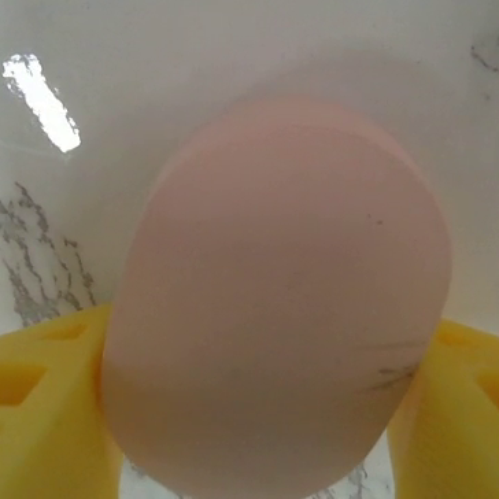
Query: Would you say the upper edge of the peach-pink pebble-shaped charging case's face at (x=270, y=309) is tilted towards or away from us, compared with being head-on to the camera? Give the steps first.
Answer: Normal (right, down, forward): (0.03, 0.45, -0.89)
Result: Towards
